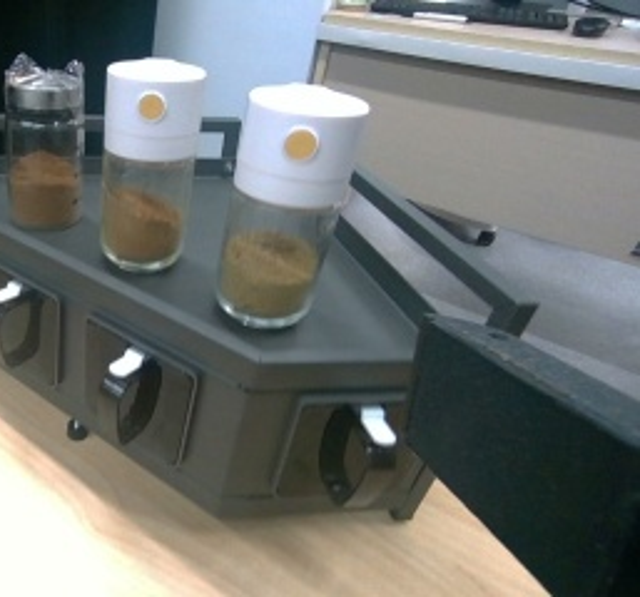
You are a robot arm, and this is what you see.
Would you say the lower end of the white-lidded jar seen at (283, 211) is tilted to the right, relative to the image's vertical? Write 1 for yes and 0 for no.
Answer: 0
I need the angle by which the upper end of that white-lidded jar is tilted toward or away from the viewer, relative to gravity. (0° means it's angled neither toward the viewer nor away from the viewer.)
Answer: 0°
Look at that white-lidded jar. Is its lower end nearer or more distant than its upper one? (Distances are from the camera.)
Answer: More distant
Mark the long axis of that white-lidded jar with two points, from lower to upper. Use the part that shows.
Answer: (256, 327) and (313, 85)
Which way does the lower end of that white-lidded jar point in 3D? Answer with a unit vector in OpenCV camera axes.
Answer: (-0.24, 0.83, 0.51)
